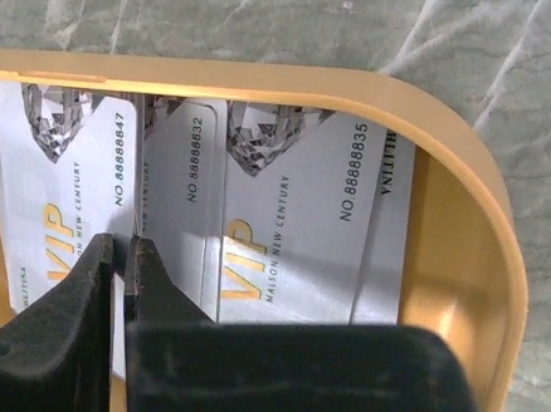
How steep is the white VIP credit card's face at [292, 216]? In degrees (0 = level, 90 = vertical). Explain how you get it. Normal (right, down, forward): (-0.31, 0.35, -0.88)
Up: (-0.31, 0.36, -0.88)
Result: 0 deg.
